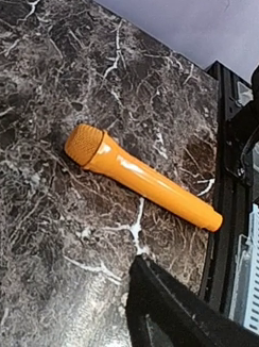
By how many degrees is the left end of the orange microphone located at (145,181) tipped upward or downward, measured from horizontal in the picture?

Up by 31 degrees.

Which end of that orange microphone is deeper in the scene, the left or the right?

Right.

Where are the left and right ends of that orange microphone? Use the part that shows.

(70,135) and (220,226)

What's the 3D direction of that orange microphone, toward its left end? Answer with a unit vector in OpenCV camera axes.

(-0.78, -0.47, -0.42)

